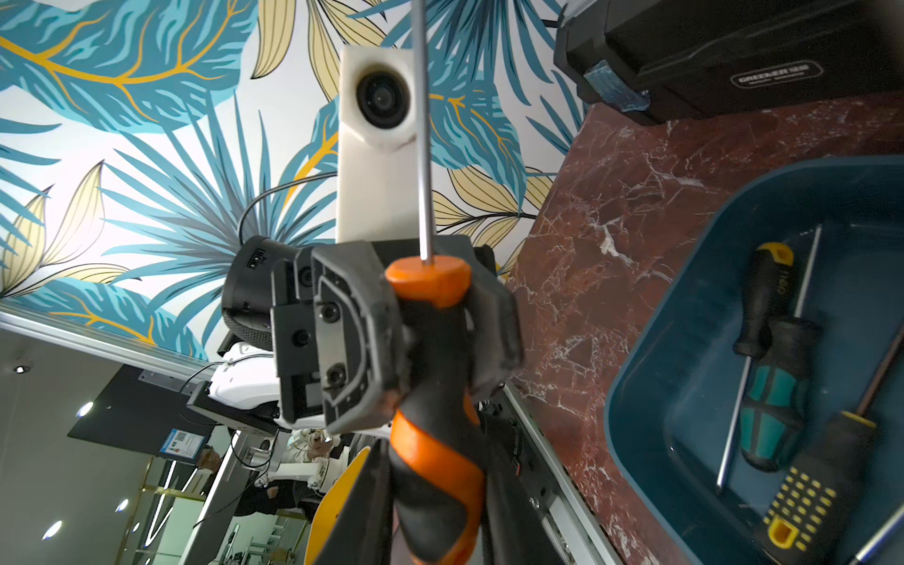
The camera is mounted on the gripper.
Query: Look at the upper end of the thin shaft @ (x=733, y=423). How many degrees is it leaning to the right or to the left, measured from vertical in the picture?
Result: to the right by 13°
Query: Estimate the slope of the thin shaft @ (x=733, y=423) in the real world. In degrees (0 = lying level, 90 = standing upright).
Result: 0°
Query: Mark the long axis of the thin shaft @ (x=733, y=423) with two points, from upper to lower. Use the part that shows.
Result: (x=749, y=356) and (x=718, y=494)
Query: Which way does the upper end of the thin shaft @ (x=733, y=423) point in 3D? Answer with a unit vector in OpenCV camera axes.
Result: [0.33, -0.94, 0.10]
